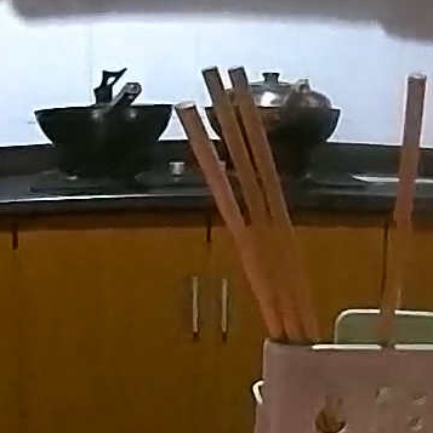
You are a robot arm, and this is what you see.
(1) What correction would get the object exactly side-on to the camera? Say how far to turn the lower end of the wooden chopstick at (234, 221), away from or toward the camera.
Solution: Turn it toward the camera by 26°
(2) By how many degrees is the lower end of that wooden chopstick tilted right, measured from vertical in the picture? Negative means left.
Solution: 22
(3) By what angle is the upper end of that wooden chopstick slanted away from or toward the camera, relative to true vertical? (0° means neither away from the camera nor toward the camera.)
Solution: Toward the camera by 22°
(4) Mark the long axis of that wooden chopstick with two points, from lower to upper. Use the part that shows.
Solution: (281, 341) and (183, 103)
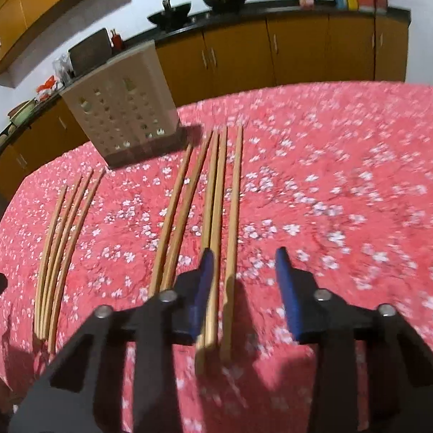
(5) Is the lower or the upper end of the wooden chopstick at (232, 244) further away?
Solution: The upper end
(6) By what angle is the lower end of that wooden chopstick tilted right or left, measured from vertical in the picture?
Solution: Left by 4°
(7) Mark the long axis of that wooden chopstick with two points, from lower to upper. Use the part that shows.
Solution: (225, 362) and (241, 125)
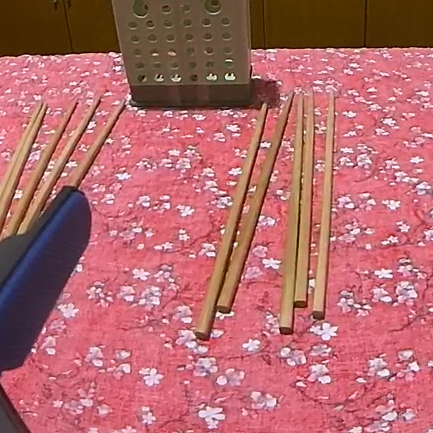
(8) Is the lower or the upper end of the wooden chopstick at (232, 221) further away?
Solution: The upper end
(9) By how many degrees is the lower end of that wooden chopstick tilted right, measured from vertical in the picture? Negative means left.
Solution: -16
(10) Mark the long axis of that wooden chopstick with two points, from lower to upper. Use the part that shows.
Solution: (200, 338) and (265, 103)
